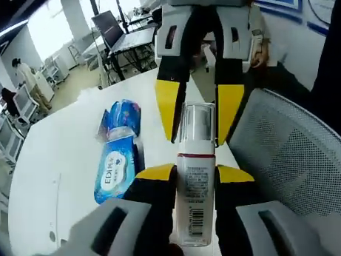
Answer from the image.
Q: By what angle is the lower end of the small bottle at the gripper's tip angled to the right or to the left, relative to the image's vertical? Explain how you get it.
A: Ends: lower <194, 246>; upper <196, 103>
Result: Left by 1 deg.
